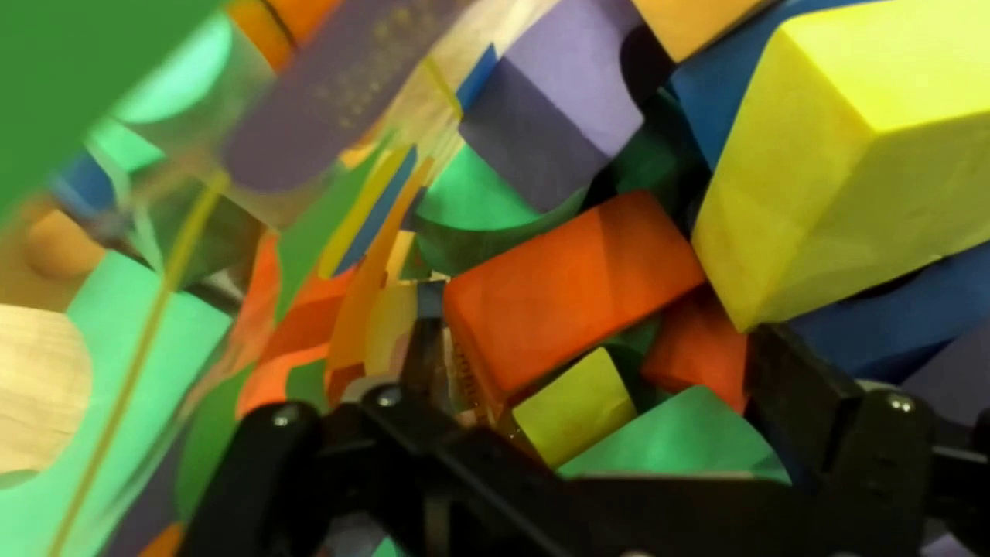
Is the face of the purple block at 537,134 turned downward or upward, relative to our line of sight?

Downward.

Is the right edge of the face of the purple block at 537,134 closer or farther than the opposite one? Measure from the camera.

Closer.

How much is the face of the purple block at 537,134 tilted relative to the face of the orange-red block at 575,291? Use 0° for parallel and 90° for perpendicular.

57°.

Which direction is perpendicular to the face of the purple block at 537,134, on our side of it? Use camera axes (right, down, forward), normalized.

[-0.48, 0.49, -0.73]

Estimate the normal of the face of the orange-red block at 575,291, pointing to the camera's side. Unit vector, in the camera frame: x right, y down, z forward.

[-0.04, -0.32, -0.95]

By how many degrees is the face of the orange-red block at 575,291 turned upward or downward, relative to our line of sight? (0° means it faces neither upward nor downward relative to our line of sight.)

Upward by 18°.

